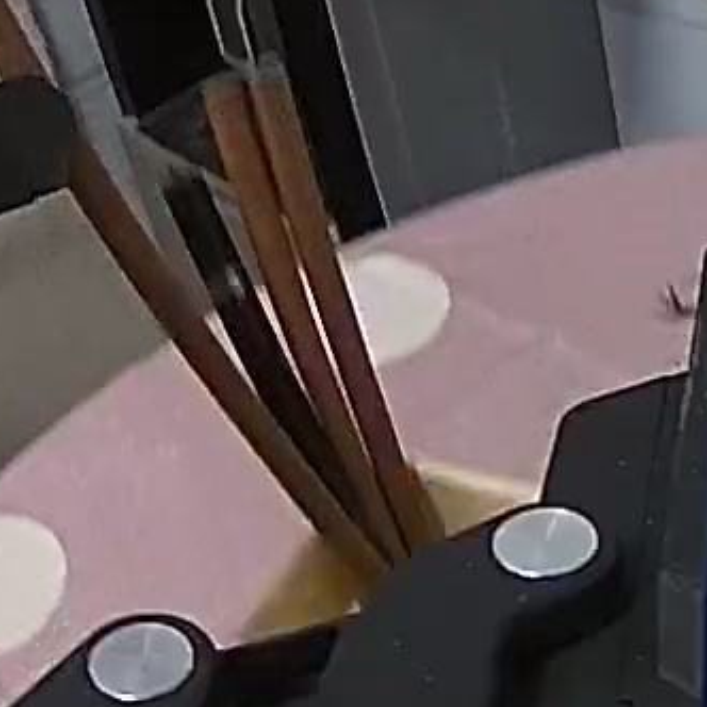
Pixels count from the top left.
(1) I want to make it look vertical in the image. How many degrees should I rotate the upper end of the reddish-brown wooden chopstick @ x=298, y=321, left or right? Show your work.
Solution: Ends: upper x=218, y=77; lower x=391, y=560
Result: turn it right by 20°
